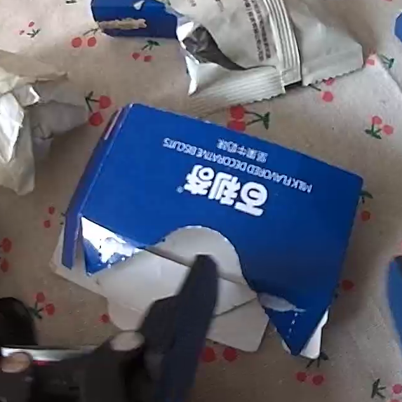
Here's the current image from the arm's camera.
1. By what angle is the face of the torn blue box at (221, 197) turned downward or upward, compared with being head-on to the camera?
13 degrees up
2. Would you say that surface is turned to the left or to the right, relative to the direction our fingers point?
right
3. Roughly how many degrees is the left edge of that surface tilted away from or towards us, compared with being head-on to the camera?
2 degrees away
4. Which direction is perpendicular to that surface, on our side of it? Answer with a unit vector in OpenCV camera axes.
[-0.08, -0.22, -0.97]
